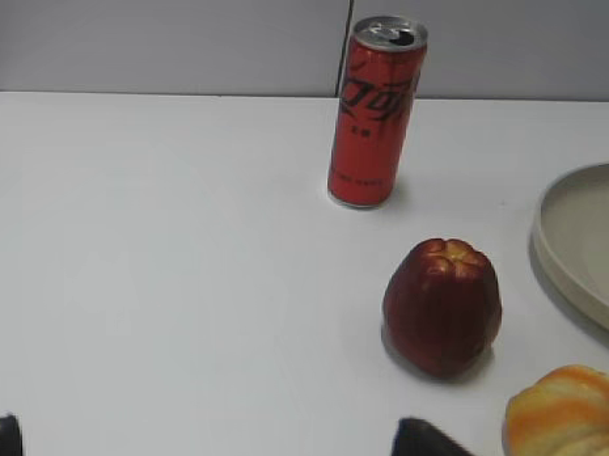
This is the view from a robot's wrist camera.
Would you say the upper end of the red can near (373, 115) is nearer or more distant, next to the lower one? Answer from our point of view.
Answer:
nearer
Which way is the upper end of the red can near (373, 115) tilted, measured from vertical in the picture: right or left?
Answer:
right
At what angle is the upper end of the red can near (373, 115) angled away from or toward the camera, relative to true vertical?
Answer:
0 degrees
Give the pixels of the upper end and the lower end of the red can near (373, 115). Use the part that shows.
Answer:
(392, 16) and (356, 206)
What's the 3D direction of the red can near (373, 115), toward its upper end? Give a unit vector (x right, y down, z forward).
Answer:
(0.08, -0.76, -0.64)
